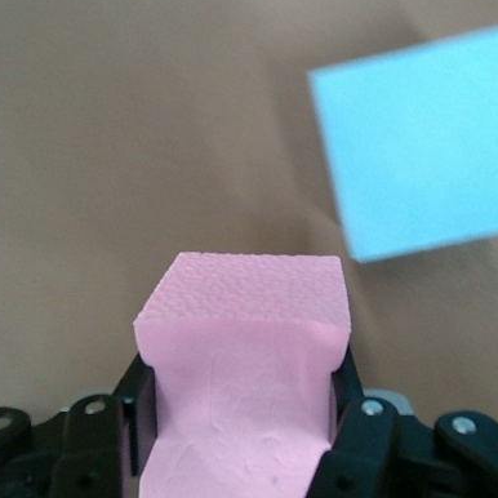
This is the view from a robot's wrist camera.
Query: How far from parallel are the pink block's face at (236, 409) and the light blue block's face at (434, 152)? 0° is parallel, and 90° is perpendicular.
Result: 6°.
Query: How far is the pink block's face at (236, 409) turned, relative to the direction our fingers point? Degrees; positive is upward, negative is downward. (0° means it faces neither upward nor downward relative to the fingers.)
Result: -6
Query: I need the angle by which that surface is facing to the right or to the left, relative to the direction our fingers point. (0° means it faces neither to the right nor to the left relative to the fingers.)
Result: Left by 1°.
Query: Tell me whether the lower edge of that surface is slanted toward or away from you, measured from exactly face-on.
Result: Away.
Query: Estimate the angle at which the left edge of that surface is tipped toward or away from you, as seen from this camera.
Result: Away by 7°.
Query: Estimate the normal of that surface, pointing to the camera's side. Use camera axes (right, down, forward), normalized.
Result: (-0.08, 0.30, -0.95)
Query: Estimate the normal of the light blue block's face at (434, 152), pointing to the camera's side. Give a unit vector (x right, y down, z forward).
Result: (-0.14, 0.21, -0.97)
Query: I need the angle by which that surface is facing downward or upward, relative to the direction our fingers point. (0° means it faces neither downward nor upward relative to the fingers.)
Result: Down by 1°.
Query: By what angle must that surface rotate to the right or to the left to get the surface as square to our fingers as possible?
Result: Turn it right by 5°.
